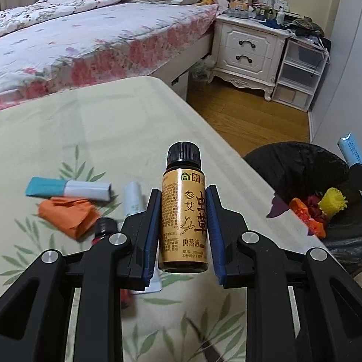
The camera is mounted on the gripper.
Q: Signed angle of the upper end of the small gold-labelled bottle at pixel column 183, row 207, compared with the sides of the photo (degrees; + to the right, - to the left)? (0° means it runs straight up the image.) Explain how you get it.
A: Ends: upper column 181, row 141; lower column 184, row 273
Result: -1
